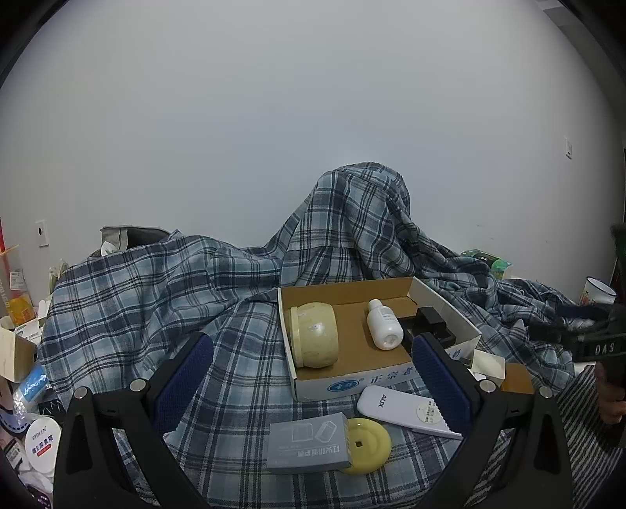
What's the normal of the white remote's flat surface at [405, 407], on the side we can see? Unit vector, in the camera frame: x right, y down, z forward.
[-0.01, -0.94, -0.33]
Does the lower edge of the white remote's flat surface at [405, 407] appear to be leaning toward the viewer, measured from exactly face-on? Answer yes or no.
yes
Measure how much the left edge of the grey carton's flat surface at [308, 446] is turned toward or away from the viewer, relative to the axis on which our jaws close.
away from the viewer by 17°
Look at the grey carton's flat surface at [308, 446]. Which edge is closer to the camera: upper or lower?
the lower edge
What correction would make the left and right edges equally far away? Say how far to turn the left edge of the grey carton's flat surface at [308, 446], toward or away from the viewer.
turn it toward the viewer by 18°
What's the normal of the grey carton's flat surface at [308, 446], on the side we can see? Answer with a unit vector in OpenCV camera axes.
[-0.28, -0.90, -0.34]
